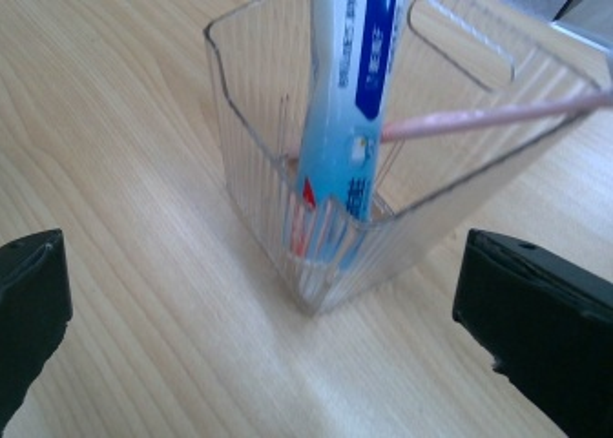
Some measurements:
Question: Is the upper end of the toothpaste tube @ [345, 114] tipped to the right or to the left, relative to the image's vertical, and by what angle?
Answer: to the right by 9 degrees

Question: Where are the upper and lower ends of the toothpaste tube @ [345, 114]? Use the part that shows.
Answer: [363, 0] and [329, 214]

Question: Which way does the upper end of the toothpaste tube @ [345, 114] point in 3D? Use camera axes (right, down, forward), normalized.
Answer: [0.13, -0.94, -0.31]

